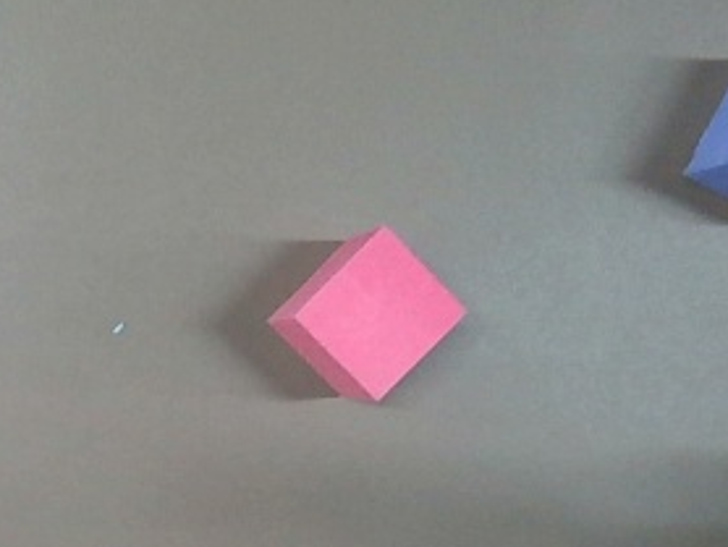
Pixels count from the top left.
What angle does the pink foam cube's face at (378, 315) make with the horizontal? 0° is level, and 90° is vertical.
2 degrees
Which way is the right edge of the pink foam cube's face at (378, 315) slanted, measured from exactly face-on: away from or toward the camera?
away
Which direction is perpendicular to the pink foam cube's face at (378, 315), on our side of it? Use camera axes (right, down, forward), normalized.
[0.28, -0.08, -0.96]
